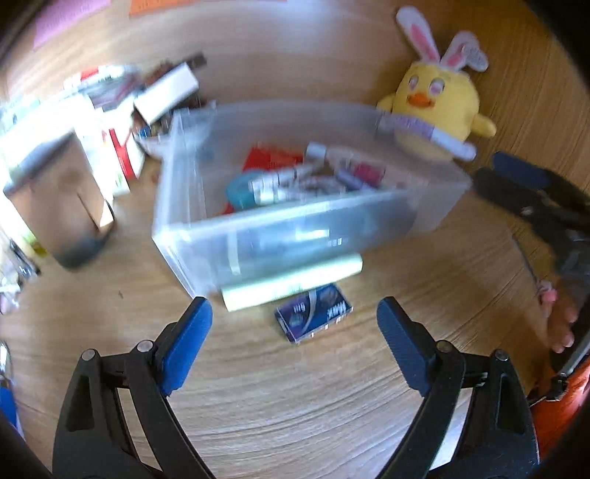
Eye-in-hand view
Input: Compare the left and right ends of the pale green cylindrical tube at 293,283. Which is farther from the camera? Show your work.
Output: Ends: right 362,260; left 224,303
Axis, left to right (right, down, forward): (0.93, -0.24, 0.29)
Result: Right.
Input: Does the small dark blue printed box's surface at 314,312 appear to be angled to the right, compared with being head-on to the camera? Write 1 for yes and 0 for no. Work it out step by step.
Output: Normal (right, down, forward): (0.08, -0.61, -0.79)
Result: 1
